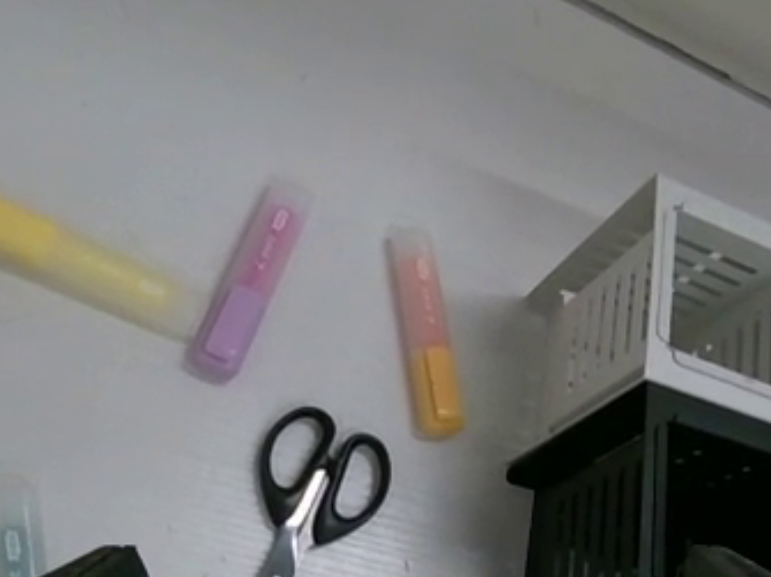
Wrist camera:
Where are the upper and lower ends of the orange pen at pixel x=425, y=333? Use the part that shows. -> x=407, y=226 and x=443, y=437
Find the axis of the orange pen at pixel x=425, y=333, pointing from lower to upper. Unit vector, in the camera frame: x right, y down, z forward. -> x=-0.13, y=-0.86, z=0.49
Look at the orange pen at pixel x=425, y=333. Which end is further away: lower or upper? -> The upper end
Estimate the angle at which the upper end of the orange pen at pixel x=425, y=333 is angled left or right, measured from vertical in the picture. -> Left by 10 deg
